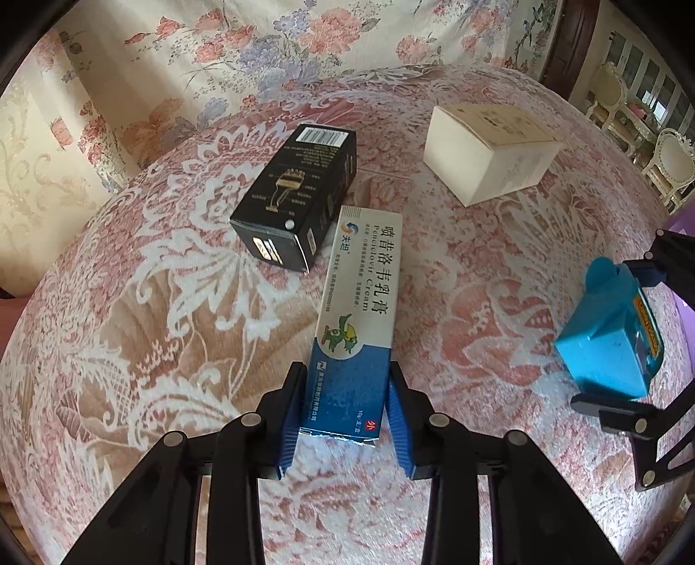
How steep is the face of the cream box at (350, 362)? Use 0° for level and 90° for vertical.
6 degrees

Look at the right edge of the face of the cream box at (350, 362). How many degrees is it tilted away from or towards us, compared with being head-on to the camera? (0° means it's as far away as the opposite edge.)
2 degrees towards

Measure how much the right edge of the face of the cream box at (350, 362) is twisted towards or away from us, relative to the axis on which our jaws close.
4 degrees towards

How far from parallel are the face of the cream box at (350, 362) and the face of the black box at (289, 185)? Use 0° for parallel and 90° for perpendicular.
8 degrees

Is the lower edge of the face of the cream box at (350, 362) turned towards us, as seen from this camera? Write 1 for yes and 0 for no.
1

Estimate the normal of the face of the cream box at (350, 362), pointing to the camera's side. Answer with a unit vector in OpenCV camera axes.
[-0.05, -0.51, -0.86]

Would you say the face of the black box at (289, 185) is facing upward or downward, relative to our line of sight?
Up

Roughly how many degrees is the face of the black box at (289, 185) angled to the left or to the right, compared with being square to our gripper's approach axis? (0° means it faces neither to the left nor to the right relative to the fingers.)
4 degrees left

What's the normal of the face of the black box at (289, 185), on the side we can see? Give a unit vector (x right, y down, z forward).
[-0.04, -0.39, -0.92]

